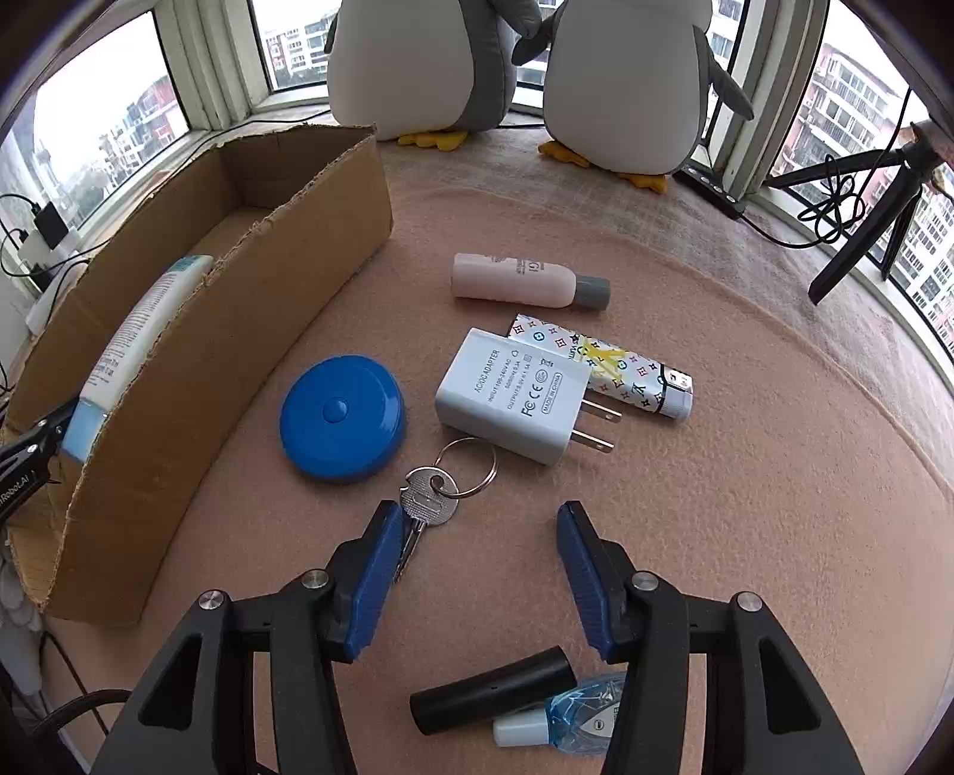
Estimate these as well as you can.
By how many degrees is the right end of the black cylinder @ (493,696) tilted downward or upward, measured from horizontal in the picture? 20 deg up
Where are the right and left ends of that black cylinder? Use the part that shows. (570,663) and (414,720)
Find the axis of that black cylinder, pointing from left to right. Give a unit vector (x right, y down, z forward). (0.92, -0.35, 0.16)
